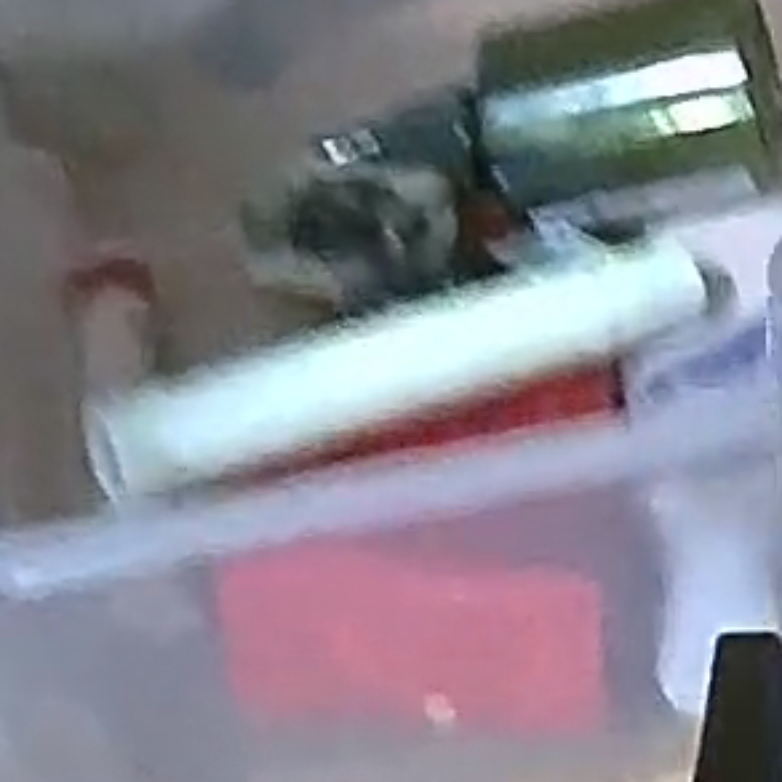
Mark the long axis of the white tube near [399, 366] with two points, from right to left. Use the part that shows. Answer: [708, 269] and [93, 465]
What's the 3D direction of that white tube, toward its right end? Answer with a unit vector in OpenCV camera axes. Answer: x=0.87, y=-0.28, z=0.40
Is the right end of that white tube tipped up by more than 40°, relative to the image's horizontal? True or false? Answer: False.
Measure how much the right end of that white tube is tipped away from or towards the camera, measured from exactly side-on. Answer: Away by 25°.
